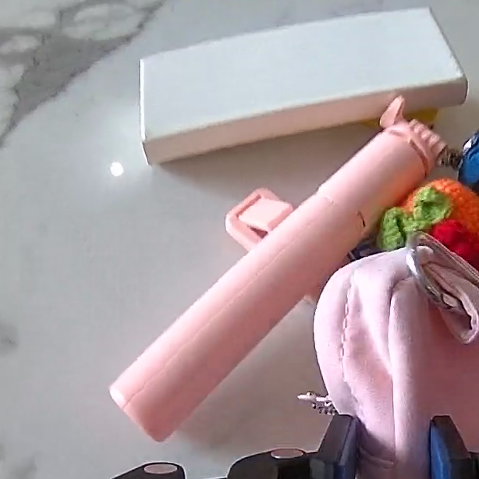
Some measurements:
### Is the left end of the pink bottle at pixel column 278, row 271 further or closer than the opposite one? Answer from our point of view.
Closer

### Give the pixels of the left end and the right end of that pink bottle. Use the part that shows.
column 133, row 420 and column 431, row 128

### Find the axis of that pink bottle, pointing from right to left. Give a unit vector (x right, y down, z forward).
(-0.71, 0.64, -0.29)

